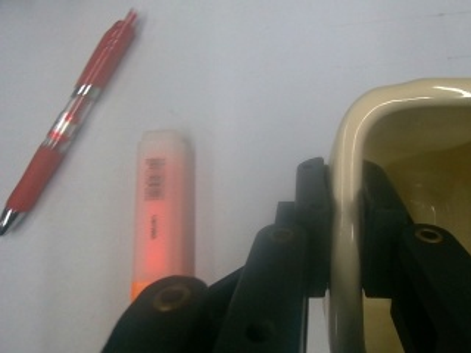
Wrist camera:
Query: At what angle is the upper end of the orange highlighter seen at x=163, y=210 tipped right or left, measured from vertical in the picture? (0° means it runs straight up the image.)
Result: 1° right.
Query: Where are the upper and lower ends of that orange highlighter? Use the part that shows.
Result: x=164, y=129 and x=162, y=295
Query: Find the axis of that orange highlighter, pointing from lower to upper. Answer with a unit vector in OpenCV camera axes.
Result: (-0.02, -0.99, 0.17)
